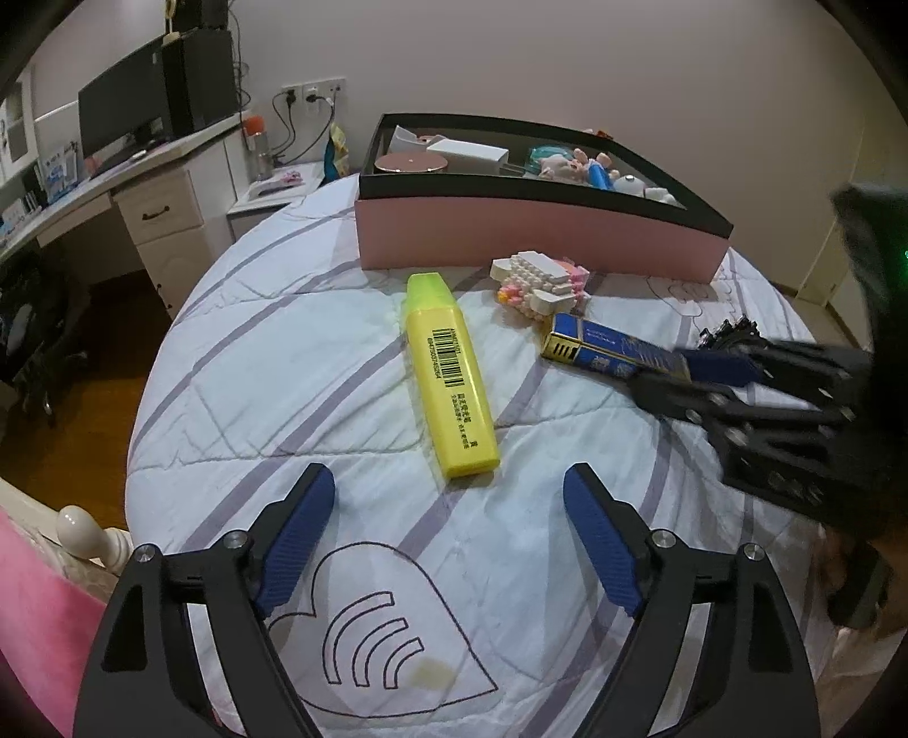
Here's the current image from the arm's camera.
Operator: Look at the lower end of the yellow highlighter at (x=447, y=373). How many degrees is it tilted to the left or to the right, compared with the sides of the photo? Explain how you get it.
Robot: Ends: lower (x=476, y=474); upper (x=419, y=272)
Result: right by 16°
